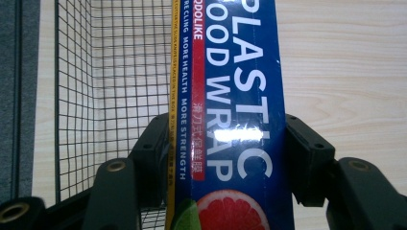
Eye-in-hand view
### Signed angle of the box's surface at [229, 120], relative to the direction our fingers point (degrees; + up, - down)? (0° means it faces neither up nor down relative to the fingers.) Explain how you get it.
Normal (right, down, forward): (0.18, -0.22, -0.96)
Fingers: (0.00, -0.30, 0.95)
Result: 30

